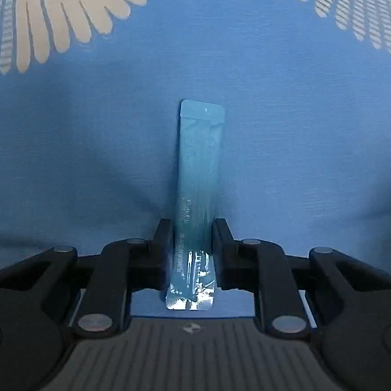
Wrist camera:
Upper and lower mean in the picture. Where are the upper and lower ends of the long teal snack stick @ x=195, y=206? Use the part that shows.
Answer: x=202, y=100 and x=188, y=311
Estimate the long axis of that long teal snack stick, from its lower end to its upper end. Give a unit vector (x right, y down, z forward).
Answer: x=0.07, y=-0.95, z=0.29
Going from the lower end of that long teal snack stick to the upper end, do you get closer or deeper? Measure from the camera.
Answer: Deeper.
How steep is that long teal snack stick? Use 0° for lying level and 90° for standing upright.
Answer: 14 degrees.
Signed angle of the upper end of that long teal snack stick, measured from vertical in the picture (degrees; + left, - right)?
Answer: -4
